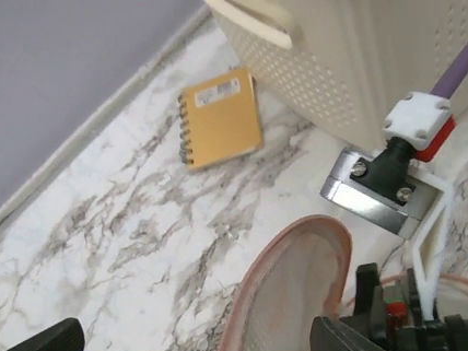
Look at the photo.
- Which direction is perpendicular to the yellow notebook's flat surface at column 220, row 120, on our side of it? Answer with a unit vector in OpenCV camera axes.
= (-0.32, -0.49, -0.81)
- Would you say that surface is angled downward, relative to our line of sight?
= No
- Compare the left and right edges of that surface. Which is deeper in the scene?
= Left
